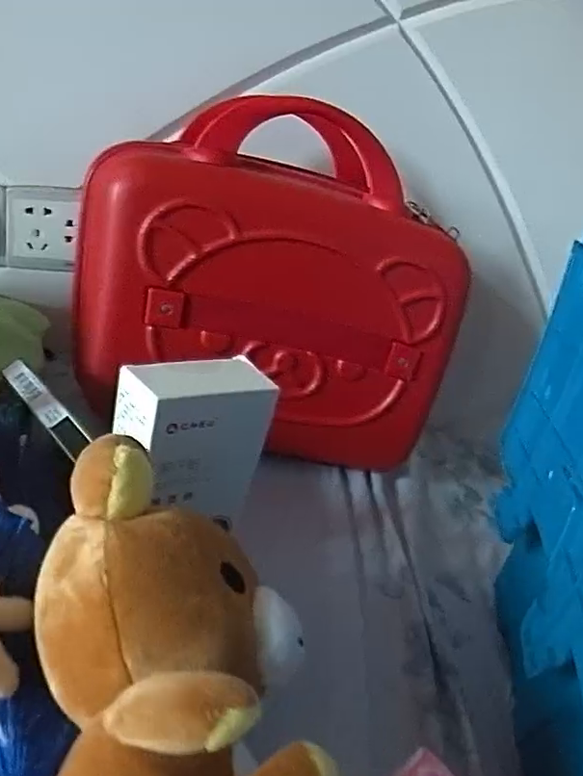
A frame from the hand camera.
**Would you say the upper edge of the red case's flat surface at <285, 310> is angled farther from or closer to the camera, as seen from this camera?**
Closer to the camera

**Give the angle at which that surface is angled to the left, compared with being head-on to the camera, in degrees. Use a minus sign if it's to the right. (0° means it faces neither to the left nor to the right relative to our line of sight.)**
-14

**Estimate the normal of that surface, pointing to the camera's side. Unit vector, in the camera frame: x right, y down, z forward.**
(0.23, 0.43, -0.87)

